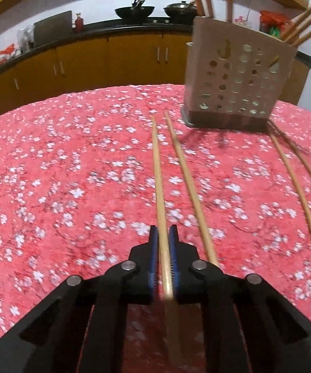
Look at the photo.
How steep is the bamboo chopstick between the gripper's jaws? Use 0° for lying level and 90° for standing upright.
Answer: 8 degrees
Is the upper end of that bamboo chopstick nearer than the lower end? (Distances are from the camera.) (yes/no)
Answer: no
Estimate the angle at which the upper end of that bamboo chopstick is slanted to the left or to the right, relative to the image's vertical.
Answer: 5 degrees to the left
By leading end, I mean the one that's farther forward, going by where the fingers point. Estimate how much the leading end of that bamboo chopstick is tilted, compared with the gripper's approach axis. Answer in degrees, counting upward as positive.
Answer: 30
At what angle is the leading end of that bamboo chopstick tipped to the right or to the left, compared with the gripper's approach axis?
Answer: 5 degrees to the left
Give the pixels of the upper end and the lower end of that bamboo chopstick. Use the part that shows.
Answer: column 153, row 116 and column 168, row 300
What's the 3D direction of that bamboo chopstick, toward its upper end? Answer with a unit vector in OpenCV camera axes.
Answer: x=-0.04, y=-0.70, z=0.71
